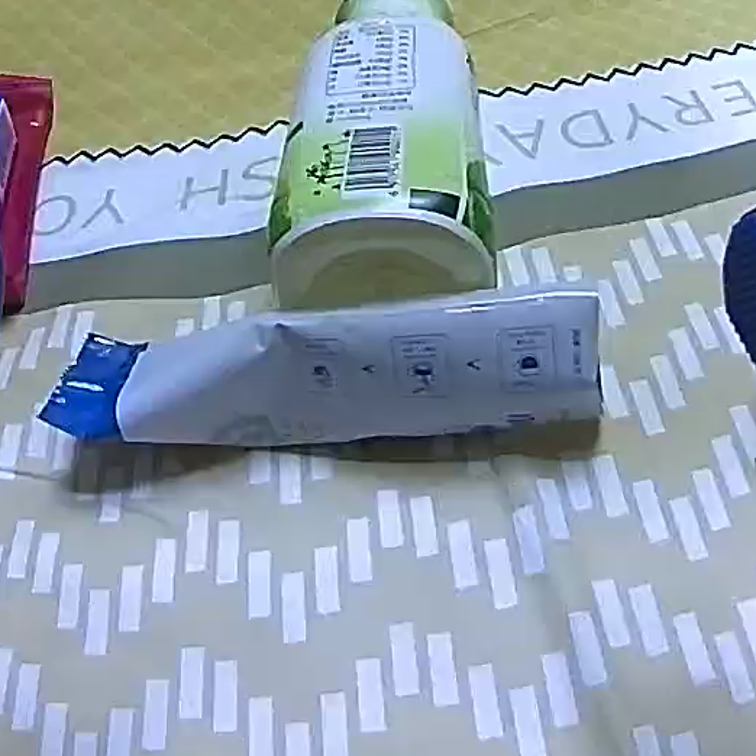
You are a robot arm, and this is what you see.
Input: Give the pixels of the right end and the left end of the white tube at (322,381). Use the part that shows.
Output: (604,342) and (39,392)
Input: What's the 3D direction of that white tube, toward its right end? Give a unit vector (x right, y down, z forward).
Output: [0.98, -0.11, -0.16]
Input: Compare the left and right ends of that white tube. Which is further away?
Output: Left
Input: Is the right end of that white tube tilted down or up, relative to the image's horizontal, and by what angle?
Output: 5 degrees up
